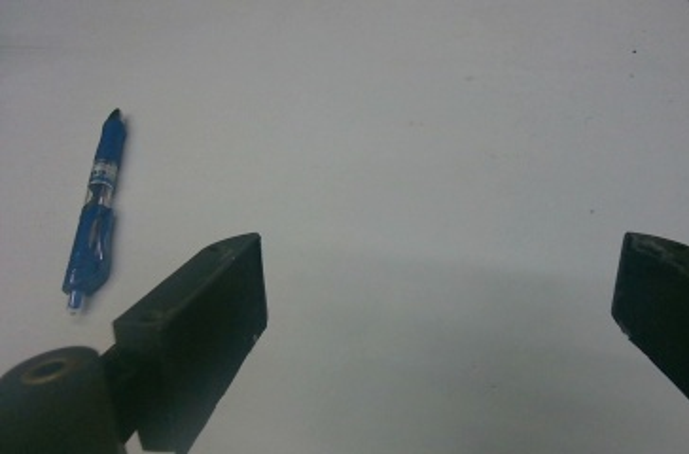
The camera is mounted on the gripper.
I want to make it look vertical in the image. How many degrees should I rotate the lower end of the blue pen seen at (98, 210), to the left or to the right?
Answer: Turn it right by 10°.
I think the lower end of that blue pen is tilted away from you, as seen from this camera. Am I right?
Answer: No.
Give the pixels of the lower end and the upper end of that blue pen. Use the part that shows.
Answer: (80, 313) and (115, 110)
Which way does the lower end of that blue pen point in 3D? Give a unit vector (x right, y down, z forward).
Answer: x=0.22, y=0.76, z=-0.61
